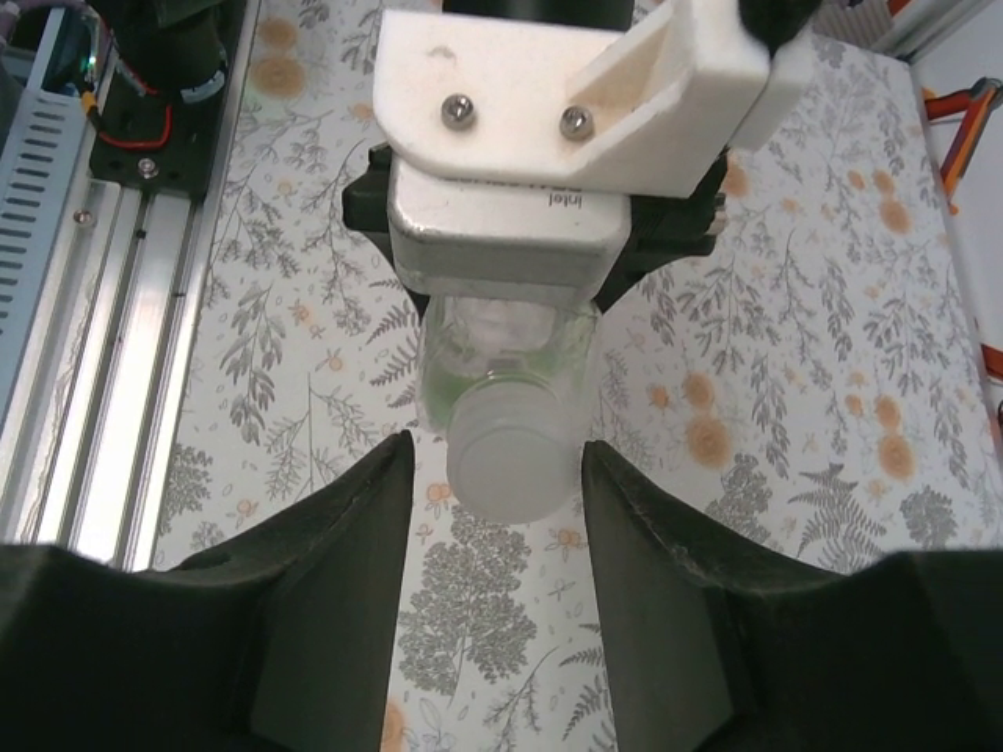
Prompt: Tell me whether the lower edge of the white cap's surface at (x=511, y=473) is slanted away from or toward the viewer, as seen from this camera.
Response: away from the viewer

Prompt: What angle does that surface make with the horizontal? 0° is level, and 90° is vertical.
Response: 44°

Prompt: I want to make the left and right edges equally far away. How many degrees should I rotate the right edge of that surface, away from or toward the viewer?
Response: turn it toward the viewer by 2°

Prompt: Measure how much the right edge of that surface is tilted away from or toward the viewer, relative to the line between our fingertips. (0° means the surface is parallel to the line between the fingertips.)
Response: away from the viewer by 2°

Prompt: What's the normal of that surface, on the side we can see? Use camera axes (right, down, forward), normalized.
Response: [0.02, 0.41, -0.91]

